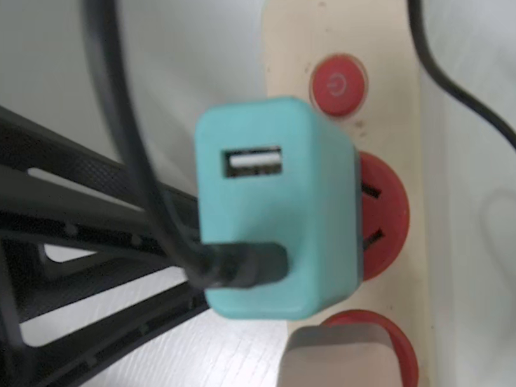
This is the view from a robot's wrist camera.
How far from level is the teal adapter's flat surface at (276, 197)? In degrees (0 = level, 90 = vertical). 7 degrees.
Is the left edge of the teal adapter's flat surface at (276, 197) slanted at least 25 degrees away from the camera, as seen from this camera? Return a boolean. False
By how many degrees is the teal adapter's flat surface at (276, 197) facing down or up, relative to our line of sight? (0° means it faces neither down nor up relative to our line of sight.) 6 degrees up.
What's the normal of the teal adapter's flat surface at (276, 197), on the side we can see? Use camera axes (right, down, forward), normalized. (-0.27, -0.11, -0.96)
